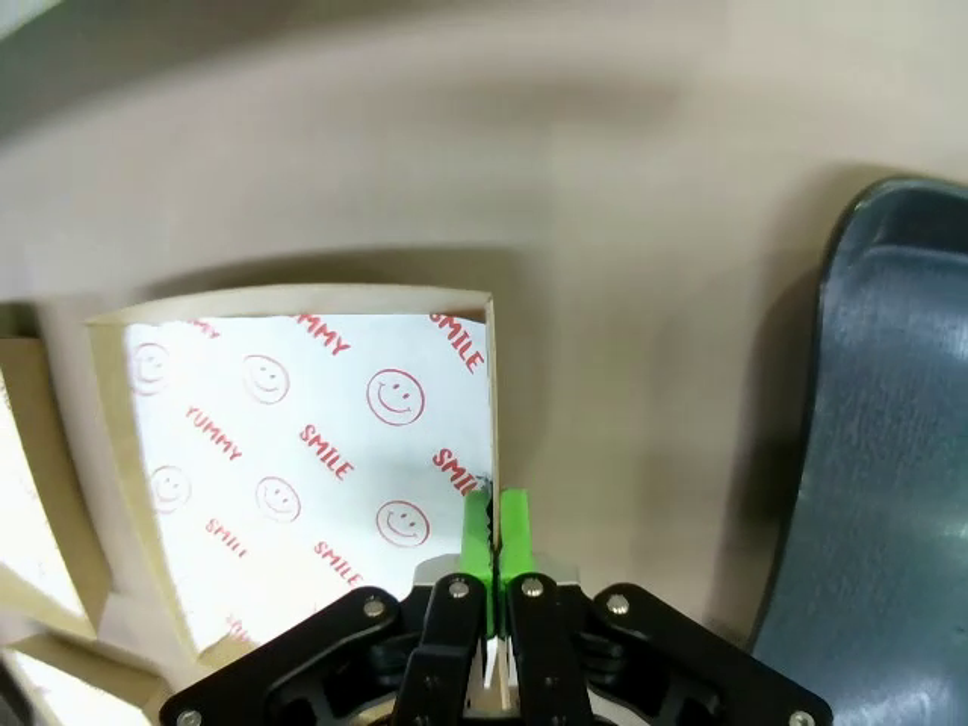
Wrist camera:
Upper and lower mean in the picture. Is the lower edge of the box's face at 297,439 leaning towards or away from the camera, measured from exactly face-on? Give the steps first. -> Normal (right, down, forward): [-0.11, 0.24, -0.96]
Result: away from the camera
